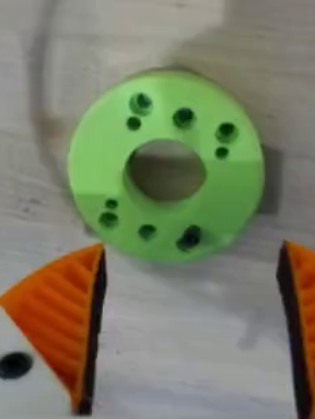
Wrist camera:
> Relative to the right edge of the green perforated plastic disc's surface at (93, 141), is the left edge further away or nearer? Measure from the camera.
Further away
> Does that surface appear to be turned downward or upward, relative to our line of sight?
Downward
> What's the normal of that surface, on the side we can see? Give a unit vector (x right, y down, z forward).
x=-0.10, y=0.40, z=-0.91
